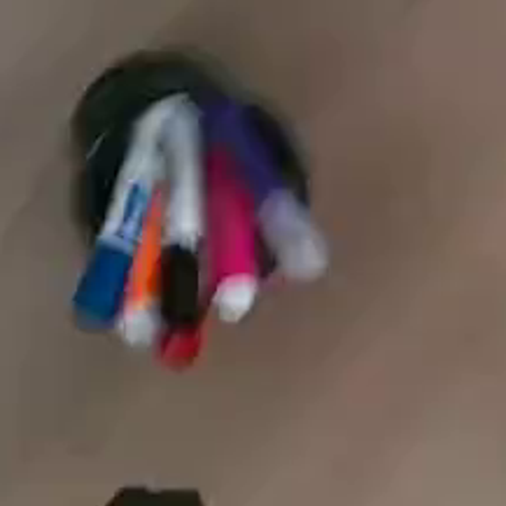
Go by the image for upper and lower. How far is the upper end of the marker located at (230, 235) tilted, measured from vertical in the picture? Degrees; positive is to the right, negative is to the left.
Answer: -6
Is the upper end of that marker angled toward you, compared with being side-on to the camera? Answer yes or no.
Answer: No
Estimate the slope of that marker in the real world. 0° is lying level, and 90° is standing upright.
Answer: 67 deg
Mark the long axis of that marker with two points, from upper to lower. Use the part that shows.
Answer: (221, 149) and (240, 320)
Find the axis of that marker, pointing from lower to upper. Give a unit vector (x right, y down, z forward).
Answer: x=-0.09, y=-0.68, z=0.73
